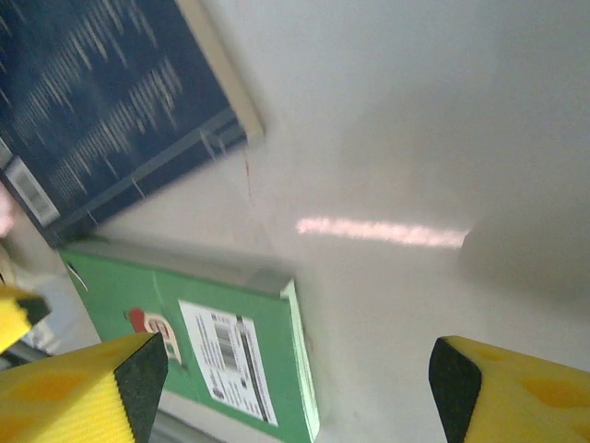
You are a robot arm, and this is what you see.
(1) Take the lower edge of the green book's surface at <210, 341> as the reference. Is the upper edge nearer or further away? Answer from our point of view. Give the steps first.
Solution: Normal (right, down, forward): (-0.46, 0.42, -0.78)
Result: Nearer
